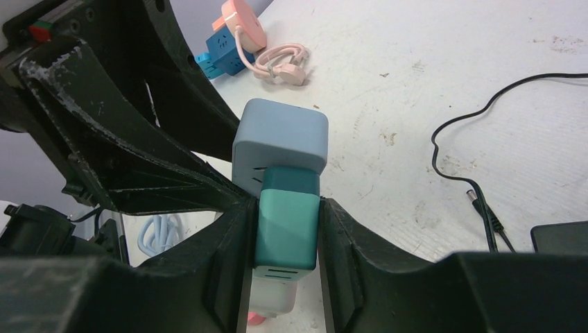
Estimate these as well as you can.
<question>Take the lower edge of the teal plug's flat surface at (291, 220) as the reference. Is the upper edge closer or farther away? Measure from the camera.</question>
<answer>Farther away</answer>
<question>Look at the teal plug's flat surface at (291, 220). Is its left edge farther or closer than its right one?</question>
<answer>Closer</answer>
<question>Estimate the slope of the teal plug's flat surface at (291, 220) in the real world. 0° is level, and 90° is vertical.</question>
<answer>43 degrees</answer>
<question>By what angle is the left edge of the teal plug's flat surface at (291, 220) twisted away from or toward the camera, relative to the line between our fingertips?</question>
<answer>Toward the camera by 8 degrees</answer>
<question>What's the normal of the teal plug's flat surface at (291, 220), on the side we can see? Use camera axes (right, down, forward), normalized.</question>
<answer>x=0.16, y=-0.42, z=-0.90</answer>
